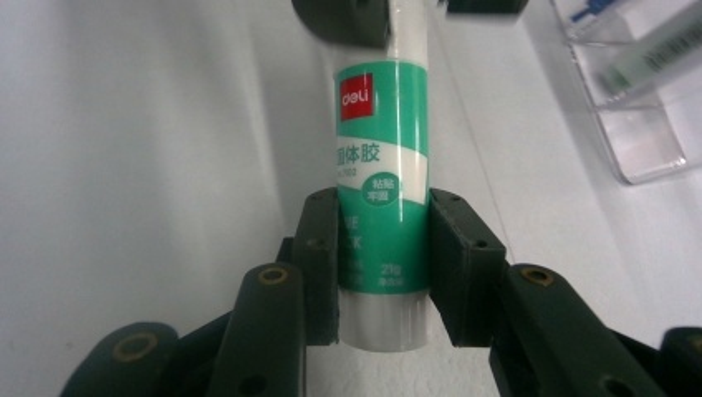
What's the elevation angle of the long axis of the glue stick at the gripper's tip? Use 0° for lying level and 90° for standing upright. 15 degrees
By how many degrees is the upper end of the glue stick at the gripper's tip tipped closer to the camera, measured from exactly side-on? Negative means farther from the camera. -4
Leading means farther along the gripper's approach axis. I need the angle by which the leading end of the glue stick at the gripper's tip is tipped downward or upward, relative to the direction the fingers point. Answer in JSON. {"direction": "up", "degrees": 72}
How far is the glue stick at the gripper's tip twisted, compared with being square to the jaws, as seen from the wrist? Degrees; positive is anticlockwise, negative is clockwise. -1
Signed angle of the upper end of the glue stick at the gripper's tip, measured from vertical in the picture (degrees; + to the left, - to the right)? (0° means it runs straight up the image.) -1
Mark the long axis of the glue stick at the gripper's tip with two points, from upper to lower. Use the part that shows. column 386, row 0 and column 380, row 351
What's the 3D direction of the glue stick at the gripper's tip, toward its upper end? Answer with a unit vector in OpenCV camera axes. (0.02, -1.00, 0.00)
